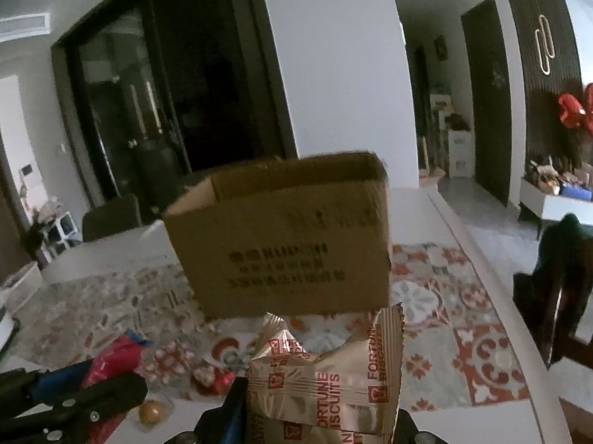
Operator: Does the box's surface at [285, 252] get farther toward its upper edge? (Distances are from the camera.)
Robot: no
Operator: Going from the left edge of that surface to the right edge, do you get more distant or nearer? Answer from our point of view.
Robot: nearer
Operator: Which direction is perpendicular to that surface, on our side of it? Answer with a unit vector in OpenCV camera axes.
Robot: [-0.14, 0.44, -0.89]
